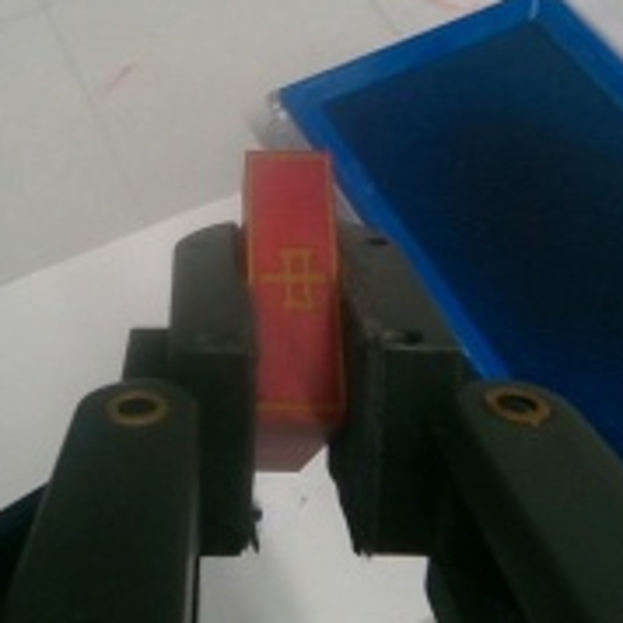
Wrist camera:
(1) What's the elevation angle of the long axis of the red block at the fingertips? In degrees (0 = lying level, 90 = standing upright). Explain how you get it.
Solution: Ends: upper x=288, y=150; lower x=301, y=470
Axis, lower to upper (right, down, forward): [-0.04, -0.94, 0.34]
Up: [0.04, -0.42, -0.91]
Result: 5 deg
